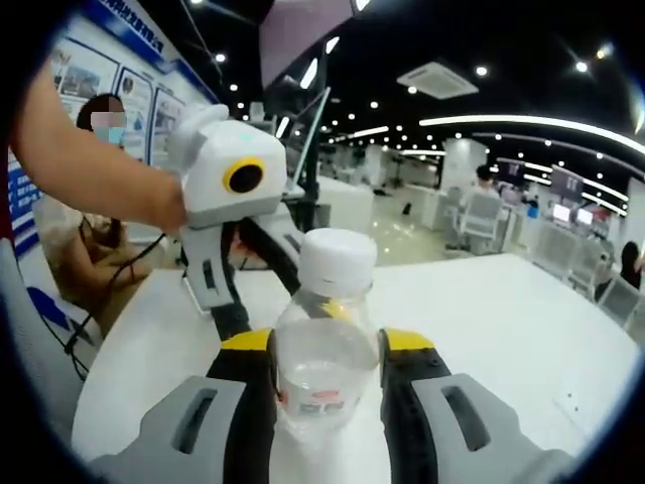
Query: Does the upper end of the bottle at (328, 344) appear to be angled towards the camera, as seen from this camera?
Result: yes
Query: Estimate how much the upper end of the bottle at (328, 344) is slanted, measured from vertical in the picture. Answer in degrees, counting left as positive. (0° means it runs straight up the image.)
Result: -6
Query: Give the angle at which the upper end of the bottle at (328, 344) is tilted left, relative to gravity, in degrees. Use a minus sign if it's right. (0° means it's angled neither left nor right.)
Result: 3
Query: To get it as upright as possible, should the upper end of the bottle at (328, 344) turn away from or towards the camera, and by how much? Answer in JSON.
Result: {"turn": "towards", "degrees": 16}
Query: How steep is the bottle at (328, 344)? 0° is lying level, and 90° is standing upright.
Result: 74 deg
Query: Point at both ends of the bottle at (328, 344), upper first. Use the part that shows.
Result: (339, 229) and (315, 455)
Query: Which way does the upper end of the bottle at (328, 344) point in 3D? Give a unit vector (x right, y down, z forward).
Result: [0.08, -0.99, -0.07]
